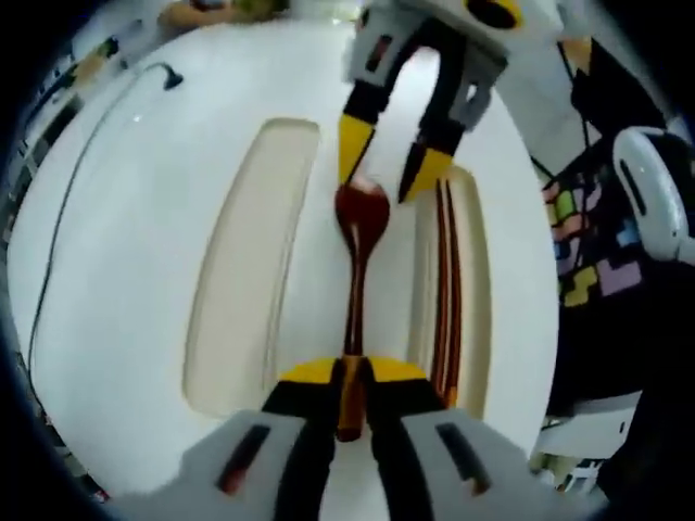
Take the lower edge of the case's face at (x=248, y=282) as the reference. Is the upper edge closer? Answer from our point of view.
No
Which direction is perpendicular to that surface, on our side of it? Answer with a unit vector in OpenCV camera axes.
x=0.18, y=-0.35, z=-0.92
